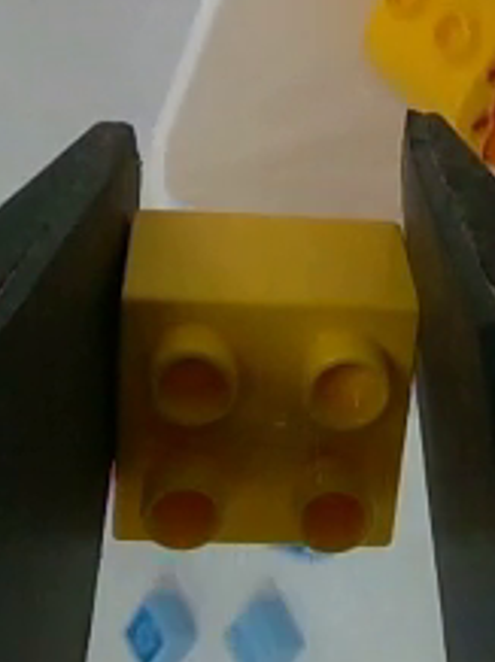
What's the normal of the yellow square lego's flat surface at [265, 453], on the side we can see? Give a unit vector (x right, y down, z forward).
(-0.03, 0.54, -0.84)
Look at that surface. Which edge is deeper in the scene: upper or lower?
lower
